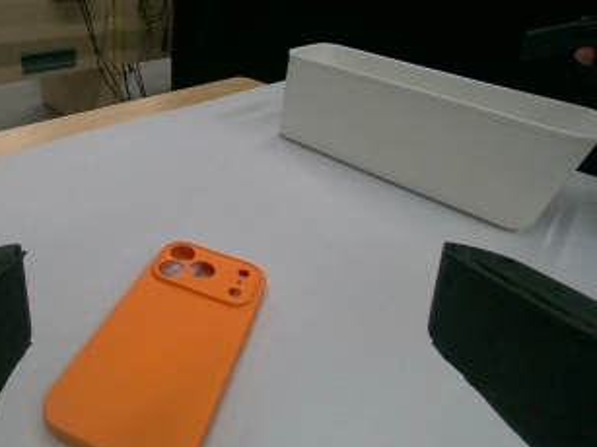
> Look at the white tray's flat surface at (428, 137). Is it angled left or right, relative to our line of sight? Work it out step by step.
Normal (right, down, forward): x=-0.53, y=0.40, z=-0.75
Result: Left.
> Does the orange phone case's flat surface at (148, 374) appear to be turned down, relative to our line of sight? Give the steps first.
Normal (right, down, forward): x=0.23, y=-0.81, z=-0.54
Result: No.
